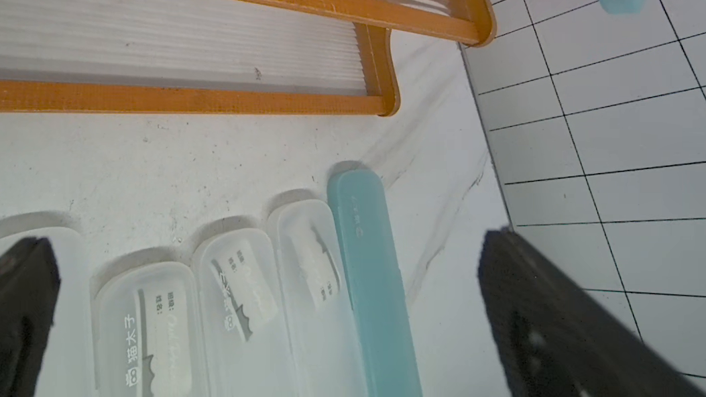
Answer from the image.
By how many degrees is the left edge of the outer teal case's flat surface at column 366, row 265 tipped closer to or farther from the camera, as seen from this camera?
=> 49° closer to the camera
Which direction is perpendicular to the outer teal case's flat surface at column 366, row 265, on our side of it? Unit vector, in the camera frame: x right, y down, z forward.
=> x=0.74, y=-0.03, z=-0.67
